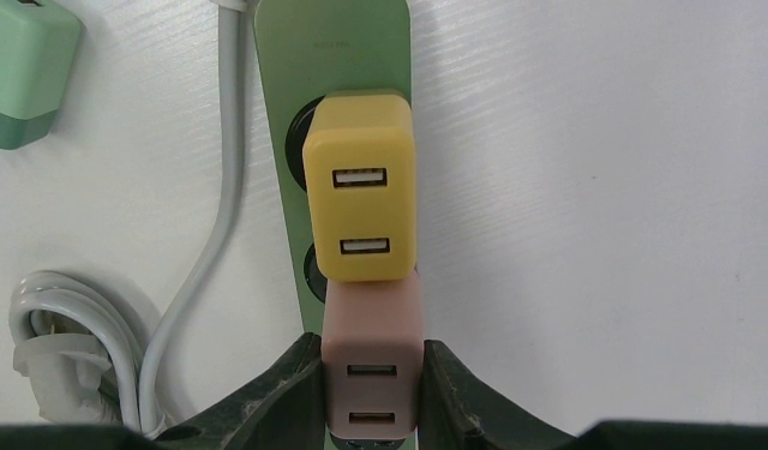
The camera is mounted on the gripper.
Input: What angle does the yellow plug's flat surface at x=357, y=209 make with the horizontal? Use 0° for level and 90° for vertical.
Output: 2 deg
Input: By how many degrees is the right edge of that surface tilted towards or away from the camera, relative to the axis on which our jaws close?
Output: 0 deg
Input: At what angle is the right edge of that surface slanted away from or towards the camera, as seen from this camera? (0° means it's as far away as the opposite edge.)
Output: 3 deg towards
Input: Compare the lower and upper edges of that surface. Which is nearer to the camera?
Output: upper
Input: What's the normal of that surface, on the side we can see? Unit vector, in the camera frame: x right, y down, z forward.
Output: (0.00, 0.44, -0.90)
